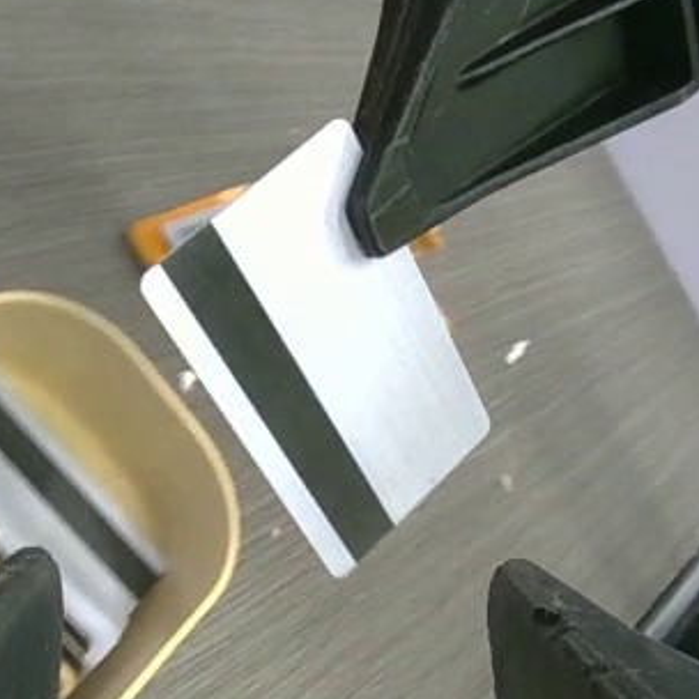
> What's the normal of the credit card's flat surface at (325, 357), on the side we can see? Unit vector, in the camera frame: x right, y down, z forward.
x=0.64, y=0.12, z=-0.76
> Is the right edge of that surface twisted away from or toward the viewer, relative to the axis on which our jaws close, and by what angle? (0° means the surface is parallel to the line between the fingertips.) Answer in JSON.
{"direction": "away", "degrees": 36}
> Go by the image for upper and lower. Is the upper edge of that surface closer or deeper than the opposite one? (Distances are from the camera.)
Closer.
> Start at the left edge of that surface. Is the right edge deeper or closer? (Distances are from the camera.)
Deeper.
